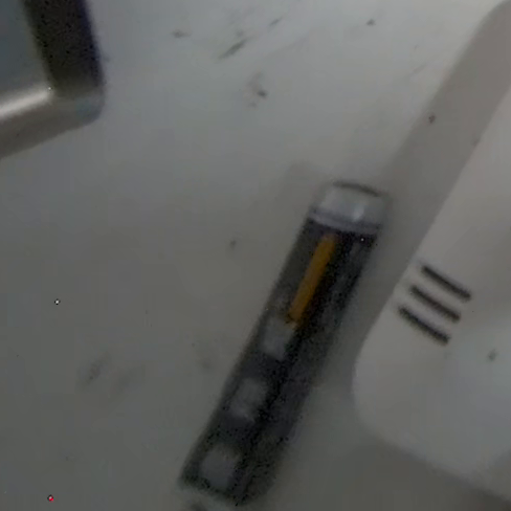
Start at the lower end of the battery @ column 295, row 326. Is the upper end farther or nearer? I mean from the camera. Nearer.
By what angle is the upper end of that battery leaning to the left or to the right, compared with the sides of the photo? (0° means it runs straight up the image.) To the right by 24 degrees.
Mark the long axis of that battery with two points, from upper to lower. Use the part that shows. column 359, row 184 and column 216, row 500
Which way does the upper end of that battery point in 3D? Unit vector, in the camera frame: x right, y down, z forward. [0.33, -0.91, -0.26]
